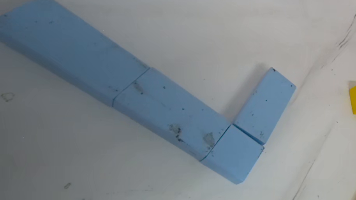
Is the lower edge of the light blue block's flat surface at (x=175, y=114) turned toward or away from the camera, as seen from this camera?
Toward.
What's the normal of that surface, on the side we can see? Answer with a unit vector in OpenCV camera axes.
[0.14, -0.30, -0.94]
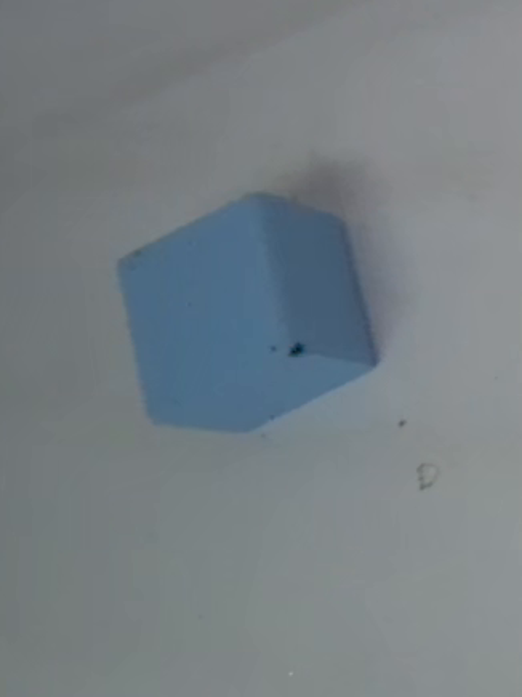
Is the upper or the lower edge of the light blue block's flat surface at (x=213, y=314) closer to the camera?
Lower.
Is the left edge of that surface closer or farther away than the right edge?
Farther away.
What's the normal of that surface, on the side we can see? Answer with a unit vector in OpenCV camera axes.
[-0.80, -0.13, -0.59]
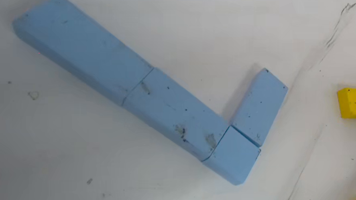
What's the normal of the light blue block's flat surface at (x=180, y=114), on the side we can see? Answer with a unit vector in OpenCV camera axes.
[0.22, -0.30, -0.93]
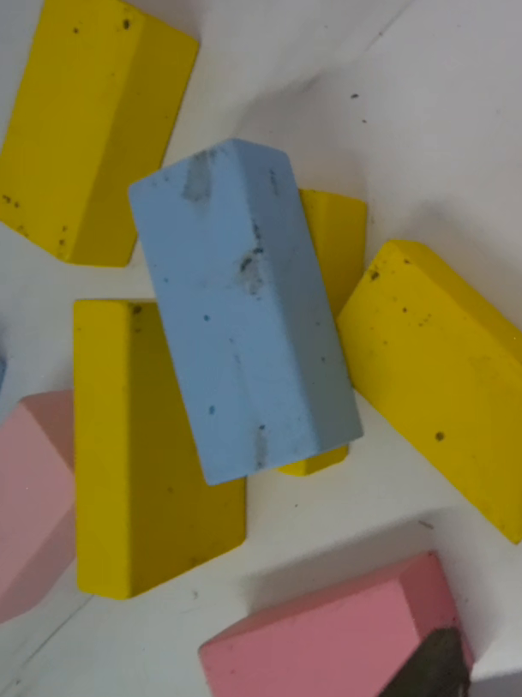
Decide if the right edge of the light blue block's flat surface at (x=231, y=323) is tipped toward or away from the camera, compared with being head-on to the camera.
Toward.
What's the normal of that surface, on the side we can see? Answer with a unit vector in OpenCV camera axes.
[-0.70, 0.07, -0.71]
